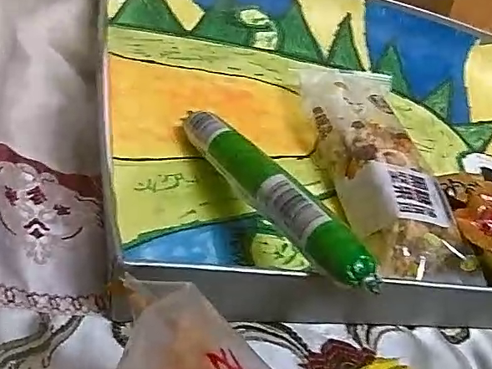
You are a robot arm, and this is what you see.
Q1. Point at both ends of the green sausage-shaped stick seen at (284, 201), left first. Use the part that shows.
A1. (187, 115) and (377, 290)

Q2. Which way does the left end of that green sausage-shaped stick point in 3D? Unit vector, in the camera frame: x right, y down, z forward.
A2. (-0.47, -0.45, 0.76)

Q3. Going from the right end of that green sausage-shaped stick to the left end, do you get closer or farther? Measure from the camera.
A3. Farther

